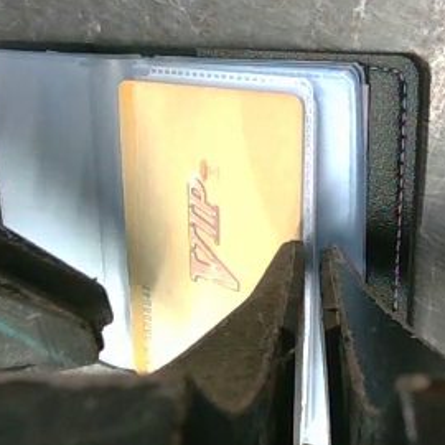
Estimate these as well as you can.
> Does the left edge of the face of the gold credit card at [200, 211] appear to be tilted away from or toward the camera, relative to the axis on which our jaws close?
Away.
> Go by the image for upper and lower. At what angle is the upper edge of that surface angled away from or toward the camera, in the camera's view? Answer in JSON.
{"direction": "toward", "degrees": 16}
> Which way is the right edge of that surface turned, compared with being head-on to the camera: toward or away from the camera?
Toward.
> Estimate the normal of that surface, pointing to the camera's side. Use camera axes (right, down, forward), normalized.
[-0.61, 0.23, -0.76]
